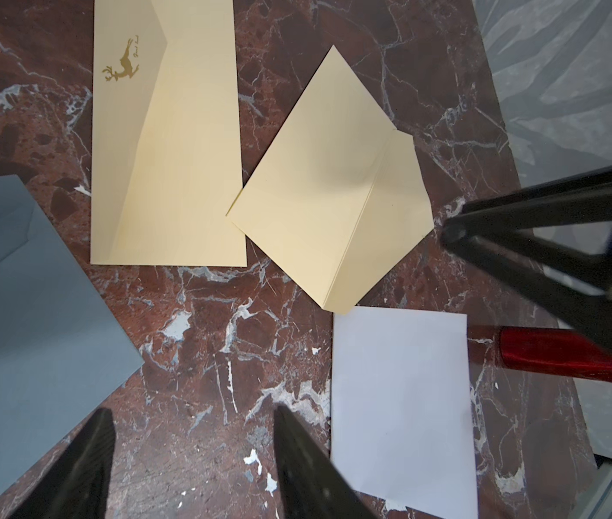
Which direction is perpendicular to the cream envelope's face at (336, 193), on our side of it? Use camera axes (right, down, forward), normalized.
[0.69, -0.14, -0.71]

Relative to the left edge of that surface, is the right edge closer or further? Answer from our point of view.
Further.

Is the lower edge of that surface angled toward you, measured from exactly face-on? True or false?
True.

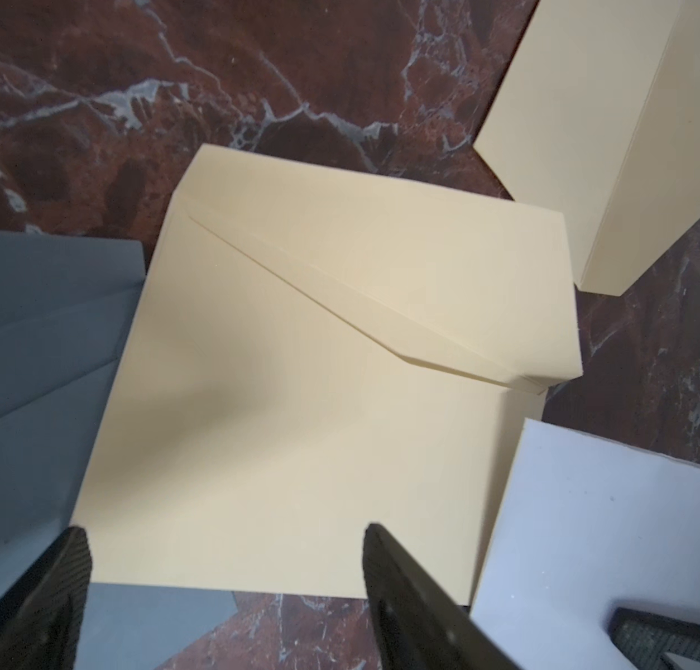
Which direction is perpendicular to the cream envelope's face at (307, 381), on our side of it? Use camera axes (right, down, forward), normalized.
[0.66, 0.06, -0.75]

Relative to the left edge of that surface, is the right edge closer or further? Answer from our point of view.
Further.

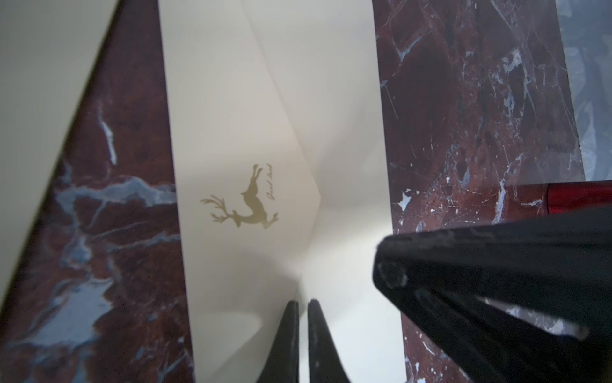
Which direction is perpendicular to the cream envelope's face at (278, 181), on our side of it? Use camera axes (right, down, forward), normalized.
[0.47, -0.04, -0.88]

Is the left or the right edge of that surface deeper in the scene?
Right.

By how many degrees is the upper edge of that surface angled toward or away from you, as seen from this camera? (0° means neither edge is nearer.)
5° away.

